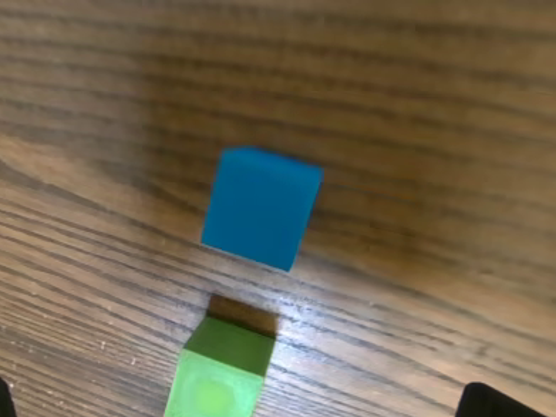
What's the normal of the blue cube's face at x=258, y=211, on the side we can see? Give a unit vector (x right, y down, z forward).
(-0.12, 0.12, -0.99)
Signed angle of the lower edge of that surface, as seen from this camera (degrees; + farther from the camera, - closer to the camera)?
7
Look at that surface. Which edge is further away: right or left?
The left edge.
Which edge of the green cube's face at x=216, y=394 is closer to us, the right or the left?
The right edge.
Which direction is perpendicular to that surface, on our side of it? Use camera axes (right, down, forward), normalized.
(-0.12, 0.03, -0.99)
